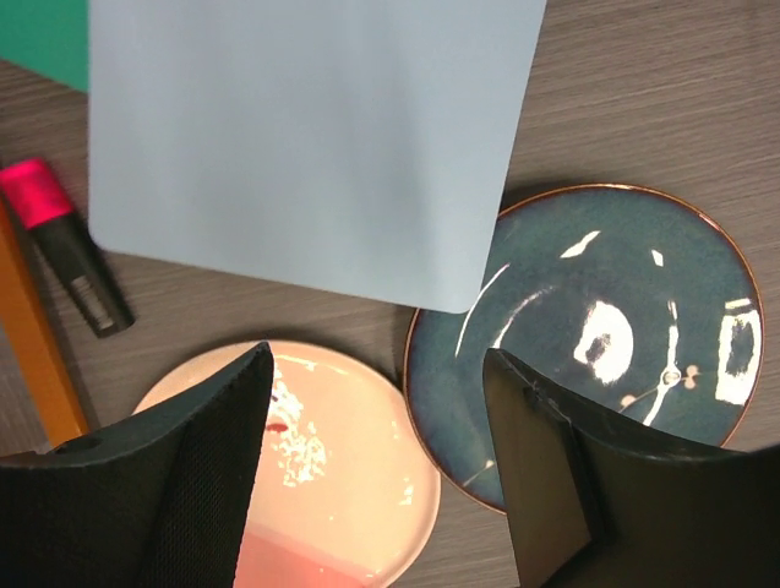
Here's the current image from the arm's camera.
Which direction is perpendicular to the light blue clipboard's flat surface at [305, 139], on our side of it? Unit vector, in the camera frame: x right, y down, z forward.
x=-0.01, y=0.24, z=-0.97
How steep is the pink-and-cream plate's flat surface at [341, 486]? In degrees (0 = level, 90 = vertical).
1 degree.
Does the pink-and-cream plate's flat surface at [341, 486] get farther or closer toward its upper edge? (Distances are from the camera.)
Closer.
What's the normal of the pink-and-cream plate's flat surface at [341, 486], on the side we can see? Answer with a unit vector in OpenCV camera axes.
x=0.01, y=0.24, z=-0.97
